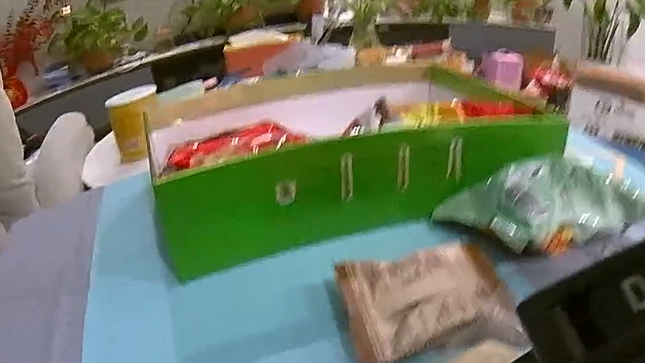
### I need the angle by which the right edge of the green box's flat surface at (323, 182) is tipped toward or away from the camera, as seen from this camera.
Away by 20 degrees

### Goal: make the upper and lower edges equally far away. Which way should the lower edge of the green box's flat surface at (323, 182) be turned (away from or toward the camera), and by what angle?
Turn it toward the camera by 22 degrees

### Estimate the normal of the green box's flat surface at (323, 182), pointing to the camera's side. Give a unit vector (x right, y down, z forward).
(0.31, 0.36, -0.88)

